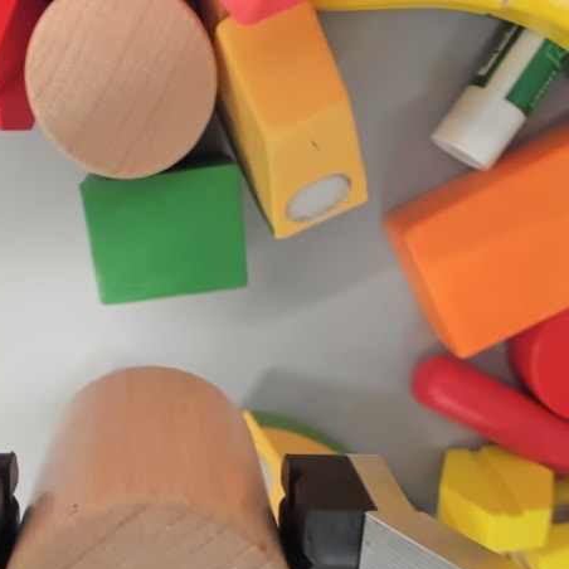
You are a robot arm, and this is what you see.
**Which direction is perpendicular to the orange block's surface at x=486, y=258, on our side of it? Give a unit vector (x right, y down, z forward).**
[0.16, 0.25, -0.95]

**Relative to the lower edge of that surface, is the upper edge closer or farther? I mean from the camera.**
Closer.

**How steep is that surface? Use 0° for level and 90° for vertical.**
1 deg.

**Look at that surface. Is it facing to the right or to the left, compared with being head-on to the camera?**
Right.

